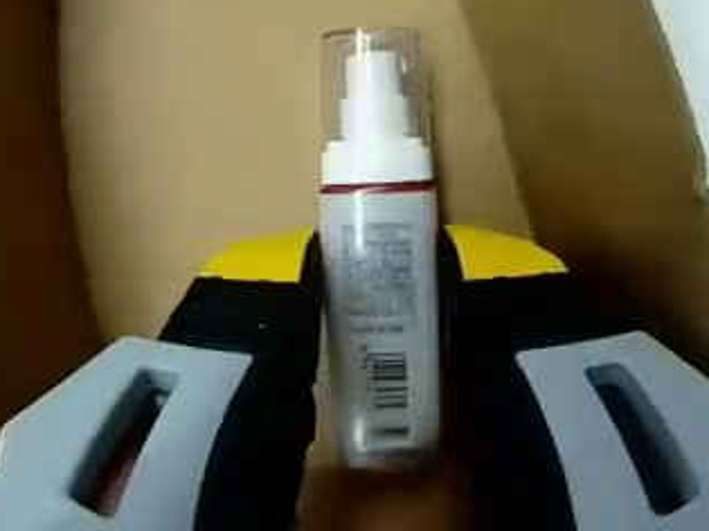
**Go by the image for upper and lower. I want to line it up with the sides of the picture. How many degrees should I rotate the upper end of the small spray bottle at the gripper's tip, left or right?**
Turn it right by 2 deg

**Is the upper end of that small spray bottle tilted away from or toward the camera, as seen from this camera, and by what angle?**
Toward the camera by 3 deg

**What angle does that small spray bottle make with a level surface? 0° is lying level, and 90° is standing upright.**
6 deg

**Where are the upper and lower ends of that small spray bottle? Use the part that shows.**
(x=371, y=29) and (x=388, y=467)

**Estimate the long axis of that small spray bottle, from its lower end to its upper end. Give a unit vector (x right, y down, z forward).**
x=-0.03, y=-1.00, z=-0.07

